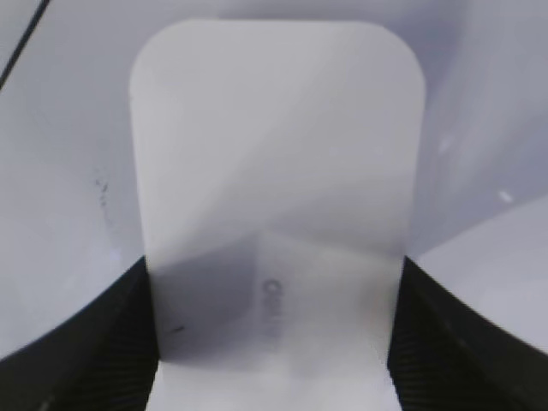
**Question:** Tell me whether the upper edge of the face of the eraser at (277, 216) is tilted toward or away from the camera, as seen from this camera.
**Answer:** toward

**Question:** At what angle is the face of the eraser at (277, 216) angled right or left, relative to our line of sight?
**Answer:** left by 1 degree

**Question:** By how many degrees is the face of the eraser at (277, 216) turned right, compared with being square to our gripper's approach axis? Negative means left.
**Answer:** -3

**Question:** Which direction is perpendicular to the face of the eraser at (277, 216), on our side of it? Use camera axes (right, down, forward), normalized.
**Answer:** [-0.02, 0.36, -0.93]

